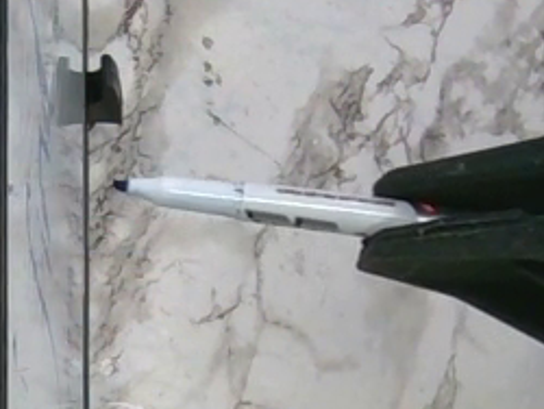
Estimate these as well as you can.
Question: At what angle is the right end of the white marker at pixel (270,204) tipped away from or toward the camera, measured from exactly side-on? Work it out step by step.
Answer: Ends: right (436,224); left (113,186)
Axis, left to right (right, down, forward): x=0.98, y=0.15, z=0.12
Result: 7 deg away.

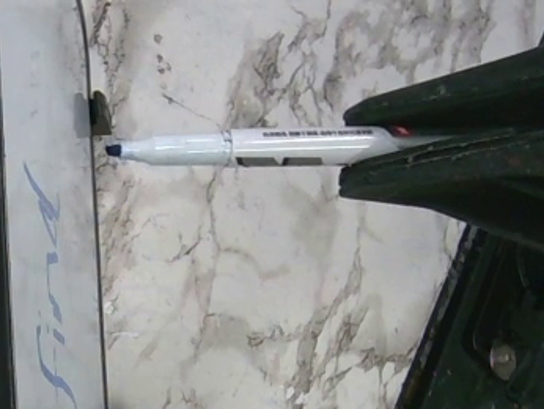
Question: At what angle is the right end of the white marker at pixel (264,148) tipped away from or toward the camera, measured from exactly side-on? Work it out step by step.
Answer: Ends: right (443,143); left (106,152)
Axis, left to right (right, down, forward): x=0.95, y=0.01, z=0.32
Result: 19 deg away.

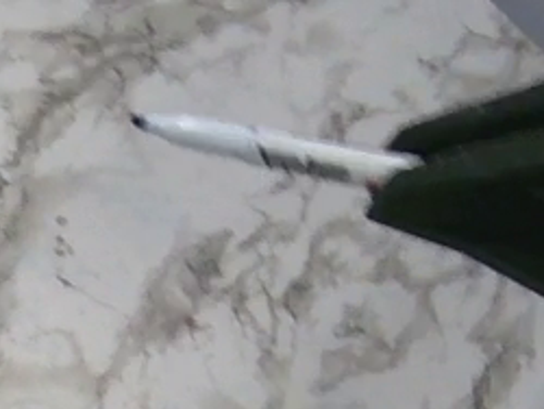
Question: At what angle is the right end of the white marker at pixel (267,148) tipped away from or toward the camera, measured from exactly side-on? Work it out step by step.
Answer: Ends: right (413,178); left (132,120)
Axis, left to right (right, down, forward): x=0.95, y=0.27, z=0.13
Result: 6 deg away.

